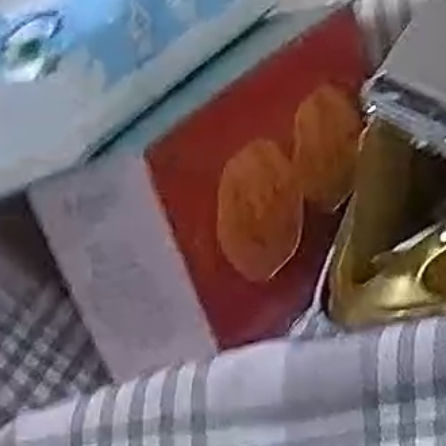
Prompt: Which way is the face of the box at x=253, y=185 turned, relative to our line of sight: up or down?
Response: up

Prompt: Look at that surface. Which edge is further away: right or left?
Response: the right edge

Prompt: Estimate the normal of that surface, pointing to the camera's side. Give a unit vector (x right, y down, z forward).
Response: [0.72, -0.11, -0.68]

